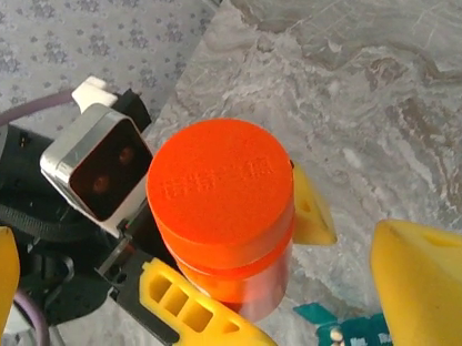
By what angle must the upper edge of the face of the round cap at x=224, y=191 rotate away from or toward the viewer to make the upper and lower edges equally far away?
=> Turn it toward the viewer by 29°.
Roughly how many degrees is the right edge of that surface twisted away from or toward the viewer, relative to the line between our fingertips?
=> Toward by 7°.
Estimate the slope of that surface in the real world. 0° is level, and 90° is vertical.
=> 36°.
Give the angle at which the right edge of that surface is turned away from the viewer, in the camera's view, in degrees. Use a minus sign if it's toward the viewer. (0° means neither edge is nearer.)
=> -5
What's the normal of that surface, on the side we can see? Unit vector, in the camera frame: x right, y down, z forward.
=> [-0.06, -0.52, -0.85]
